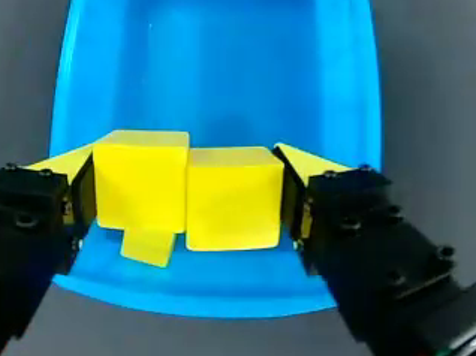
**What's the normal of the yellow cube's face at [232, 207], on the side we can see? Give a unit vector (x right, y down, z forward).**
(0.08, 0.30, -0.95)

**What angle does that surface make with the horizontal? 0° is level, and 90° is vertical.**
10 degrees

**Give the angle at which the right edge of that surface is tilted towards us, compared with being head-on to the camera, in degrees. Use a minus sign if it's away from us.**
-4

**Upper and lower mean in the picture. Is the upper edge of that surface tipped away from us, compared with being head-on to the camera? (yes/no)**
no

